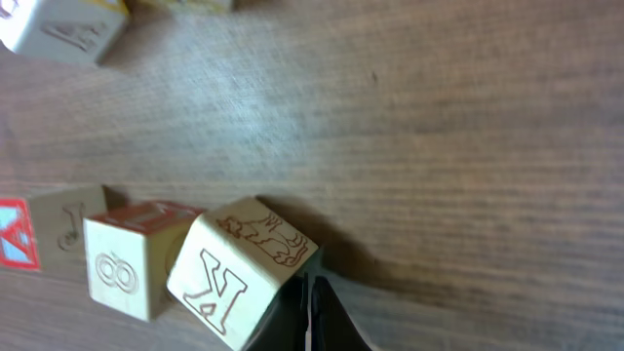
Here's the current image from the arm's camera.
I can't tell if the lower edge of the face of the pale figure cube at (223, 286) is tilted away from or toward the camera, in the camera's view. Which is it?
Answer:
Away from the camera
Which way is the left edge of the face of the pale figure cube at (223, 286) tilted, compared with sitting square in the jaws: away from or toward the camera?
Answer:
Away from the camera
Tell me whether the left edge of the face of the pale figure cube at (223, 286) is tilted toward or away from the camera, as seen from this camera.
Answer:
Away from the camera
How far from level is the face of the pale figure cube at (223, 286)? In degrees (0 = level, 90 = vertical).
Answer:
4 deg
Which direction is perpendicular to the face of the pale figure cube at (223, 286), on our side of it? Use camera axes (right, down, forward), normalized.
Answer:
(-0.36, 0.09, -0.93)
